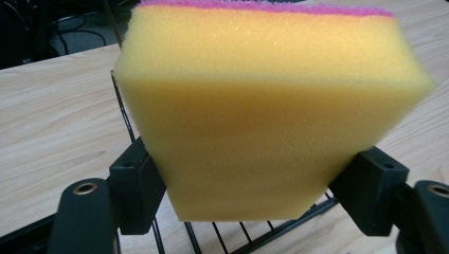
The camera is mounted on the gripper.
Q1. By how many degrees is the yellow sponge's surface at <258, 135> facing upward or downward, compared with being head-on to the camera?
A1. 56 deg downward

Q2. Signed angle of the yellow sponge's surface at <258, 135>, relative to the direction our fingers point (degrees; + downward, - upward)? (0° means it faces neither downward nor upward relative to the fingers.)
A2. 36

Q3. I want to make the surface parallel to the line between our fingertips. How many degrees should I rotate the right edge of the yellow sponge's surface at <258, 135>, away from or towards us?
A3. 0 deg

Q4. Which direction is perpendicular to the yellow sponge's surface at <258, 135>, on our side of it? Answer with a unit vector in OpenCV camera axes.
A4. (0.01, 0.81, -0.59)

